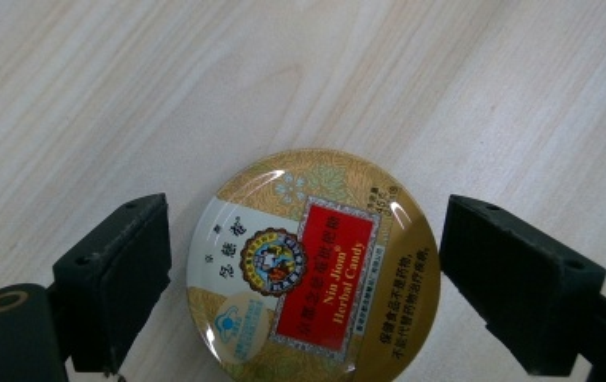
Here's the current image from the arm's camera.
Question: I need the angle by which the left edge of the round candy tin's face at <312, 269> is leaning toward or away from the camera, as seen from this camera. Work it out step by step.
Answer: Normal (right, down, forward): (0.09, -0.10, -0.99)
Result: toward the camera by 7 deg

